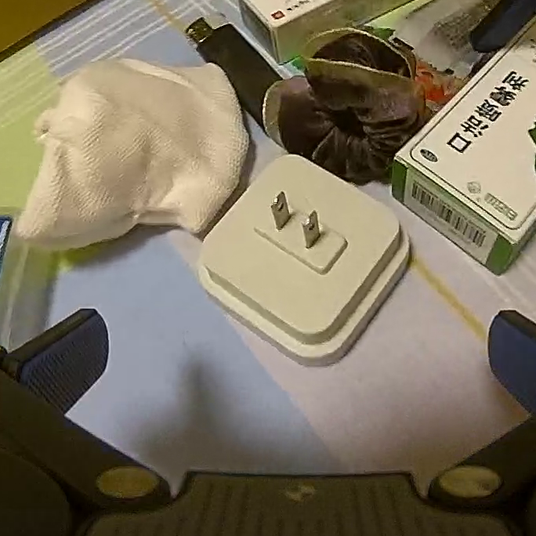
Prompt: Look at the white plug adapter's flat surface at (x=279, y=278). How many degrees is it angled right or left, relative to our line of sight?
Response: 5° left

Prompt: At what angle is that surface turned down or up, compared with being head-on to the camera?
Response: 20° up

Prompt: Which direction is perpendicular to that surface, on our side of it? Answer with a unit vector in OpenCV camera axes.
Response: (-0.10, -0.36, -0.93)

